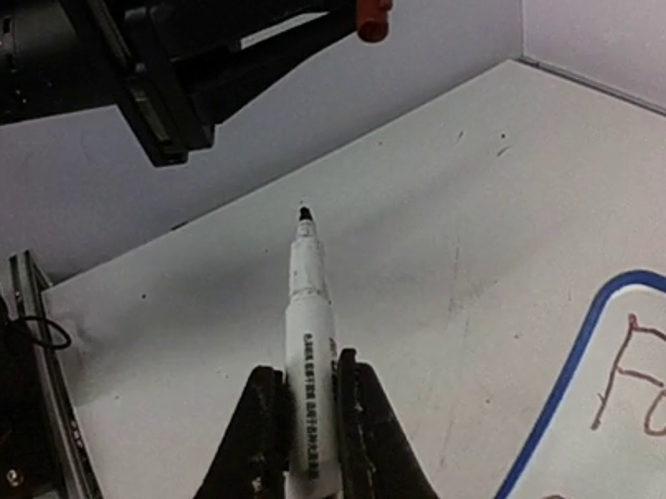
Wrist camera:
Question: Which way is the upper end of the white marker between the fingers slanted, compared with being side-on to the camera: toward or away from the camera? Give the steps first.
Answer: Ends: upper (303, 207); lower (318, 498)
Axis, lower to upper (right, down, forward): x=-0.07, y=-0.60, z=0.80
Result: away from the camera

